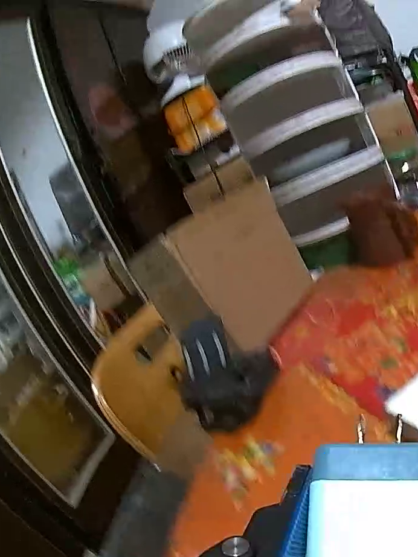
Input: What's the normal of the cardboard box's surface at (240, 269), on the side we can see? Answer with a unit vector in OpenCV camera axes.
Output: (0.56, -0.25, -0.79)
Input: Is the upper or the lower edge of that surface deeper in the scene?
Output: upper
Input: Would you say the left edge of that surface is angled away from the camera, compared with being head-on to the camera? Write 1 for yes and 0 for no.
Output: 0
